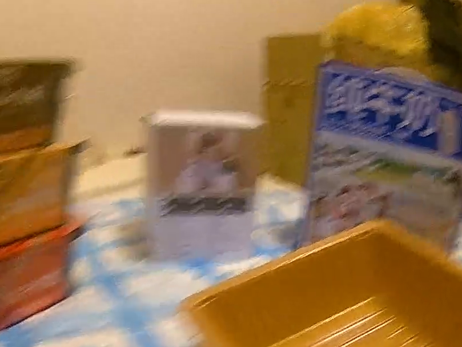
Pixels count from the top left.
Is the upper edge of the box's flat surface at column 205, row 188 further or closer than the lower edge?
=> closer
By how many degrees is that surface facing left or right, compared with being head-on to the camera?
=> 14 degrees right
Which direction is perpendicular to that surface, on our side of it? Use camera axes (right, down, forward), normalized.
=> (0.28, 0.17, -0.94)
